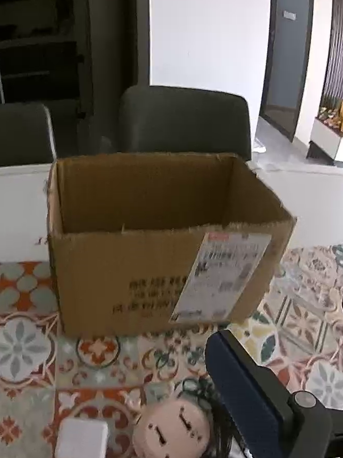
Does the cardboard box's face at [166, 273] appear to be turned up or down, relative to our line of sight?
Down
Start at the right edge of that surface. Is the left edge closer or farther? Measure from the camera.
Closer
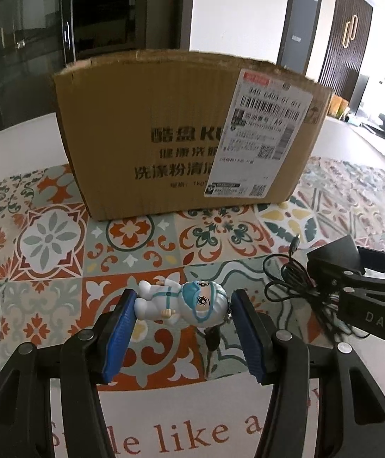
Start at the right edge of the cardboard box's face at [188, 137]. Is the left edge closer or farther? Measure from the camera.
Closer
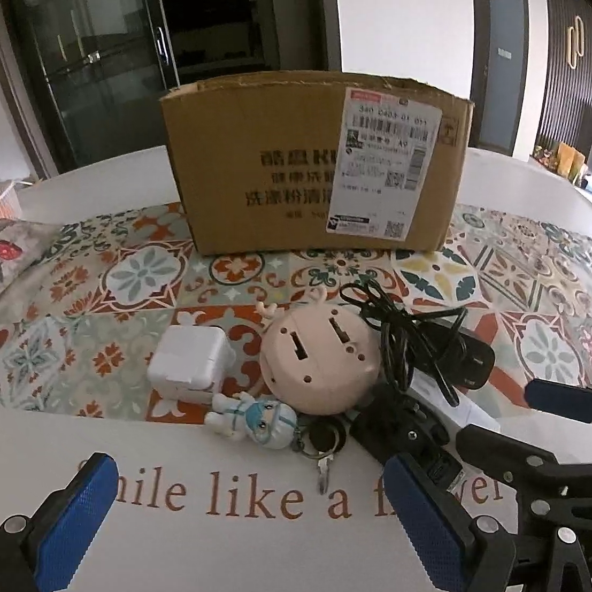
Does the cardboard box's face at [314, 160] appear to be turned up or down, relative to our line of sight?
Down
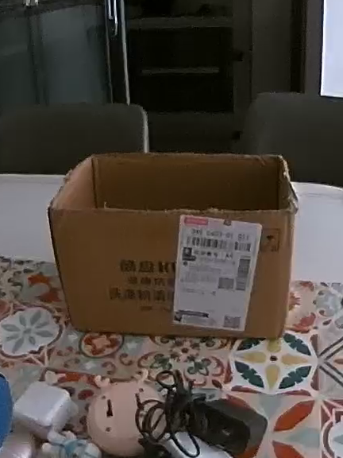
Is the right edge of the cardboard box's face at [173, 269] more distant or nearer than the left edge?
Nearer
